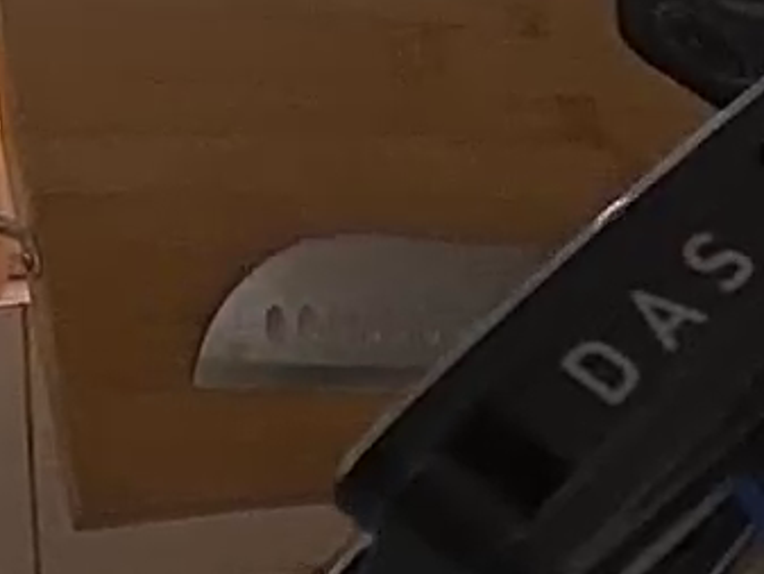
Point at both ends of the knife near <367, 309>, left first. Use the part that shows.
<187, 354> and <548, 272>

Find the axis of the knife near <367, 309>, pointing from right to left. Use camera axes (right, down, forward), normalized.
x=-0.84, y=0.20, z=-0.51

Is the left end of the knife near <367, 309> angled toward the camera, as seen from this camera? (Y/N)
Y

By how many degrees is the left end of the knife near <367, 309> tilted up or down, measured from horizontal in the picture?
Down by 13 degrees.

